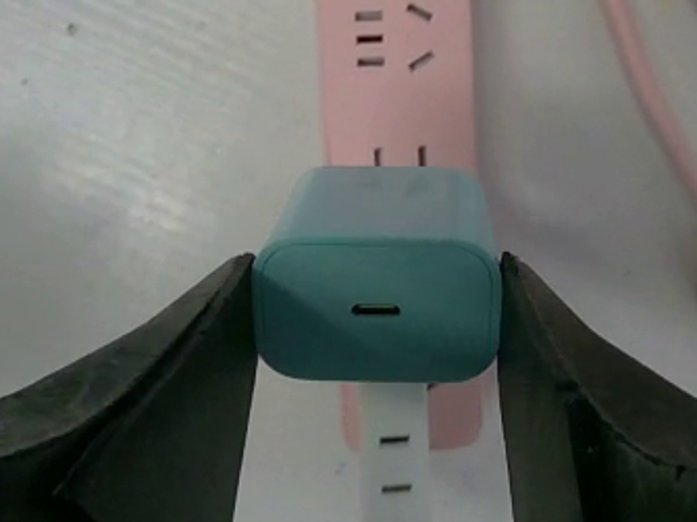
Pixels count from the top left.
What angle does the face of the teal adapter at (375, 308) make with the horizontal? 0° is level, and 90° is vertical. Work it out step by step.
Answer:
Normal (right, down, forward): (-0.14, 0.34, -0.93)
Up: (-0.03, 0.29, -0.96)
Result: 7 degrees
